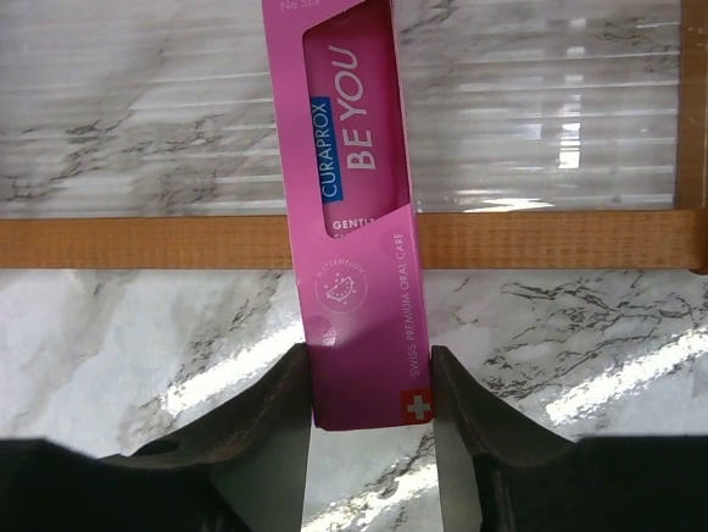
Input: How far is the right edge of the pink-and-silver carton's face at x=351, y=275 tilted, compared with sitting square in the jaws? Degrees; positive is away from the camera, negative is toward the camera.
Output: -1
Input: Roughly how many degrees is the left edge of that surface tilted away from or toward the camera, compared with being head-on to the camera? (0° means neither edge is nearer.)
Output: 6 deg away.
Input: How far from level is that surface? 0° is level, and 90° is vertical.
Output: 6 deg.
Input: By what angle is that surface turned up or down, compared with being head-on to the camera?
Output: 1 deg down.
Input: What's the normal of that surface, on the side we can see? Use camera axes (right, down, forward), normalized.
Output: [-0.10, -0.01, -0.99]
